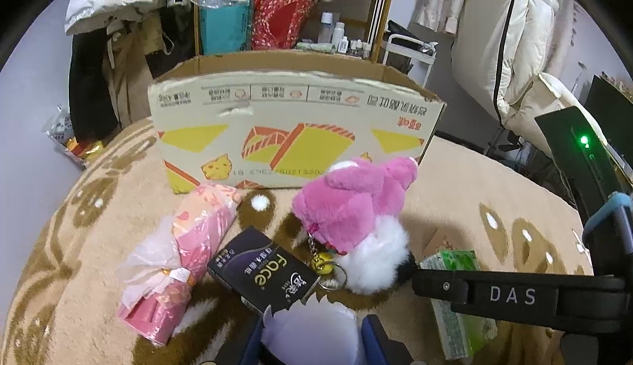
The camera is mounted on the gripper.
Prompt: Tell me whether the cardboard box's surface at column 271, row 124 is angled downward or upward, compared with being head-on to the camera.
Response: down

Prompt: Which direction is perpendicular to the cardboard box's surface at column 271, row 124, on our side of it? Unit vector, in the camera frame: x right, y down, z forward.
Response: (0.15, 0.64, -0.75)

